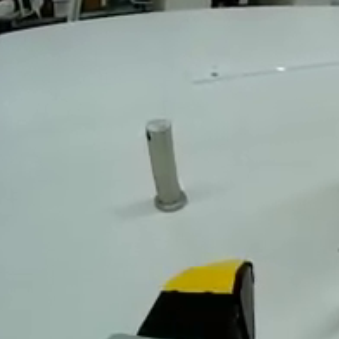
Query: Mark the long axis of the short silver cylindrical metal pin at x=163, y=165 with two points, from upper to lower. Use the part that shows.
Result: x=157, y=119 and x=172, y=211
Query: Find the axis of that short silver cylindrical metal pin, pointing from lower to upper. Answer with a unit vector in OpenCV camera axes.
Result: [-0.13, -0.84, -0.53]
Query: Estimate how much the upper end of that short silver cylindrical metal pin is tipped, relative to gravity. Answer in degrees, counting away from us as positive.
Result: 0
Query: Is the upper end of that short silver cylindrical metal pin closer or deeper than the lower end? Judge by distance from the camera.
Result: closer
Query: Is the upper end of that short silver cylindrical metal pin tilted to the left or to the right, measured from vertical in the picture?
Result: to the left
